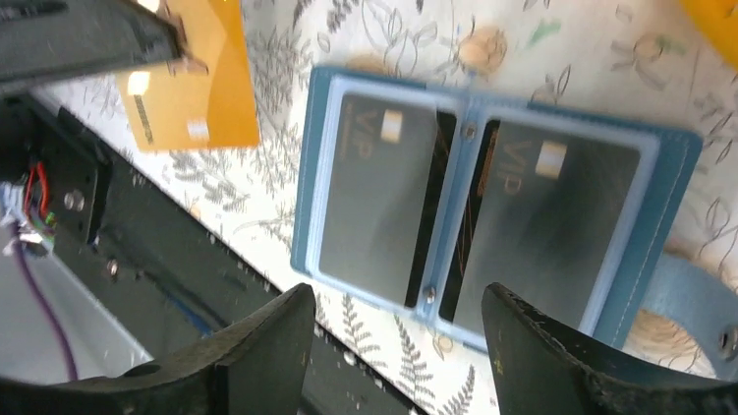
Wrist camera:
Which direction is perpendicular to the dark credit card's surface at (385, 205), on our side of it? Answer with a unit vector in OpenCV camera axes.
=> (-0.51, 0.12, -0.85)
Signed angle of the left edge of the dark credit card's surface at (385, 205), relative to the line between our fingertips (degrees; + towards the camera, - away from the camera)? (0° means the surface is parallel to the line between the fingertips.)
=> -26
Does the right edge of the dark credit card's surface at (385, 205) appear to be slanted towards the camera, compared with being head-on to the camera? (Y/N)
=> Y
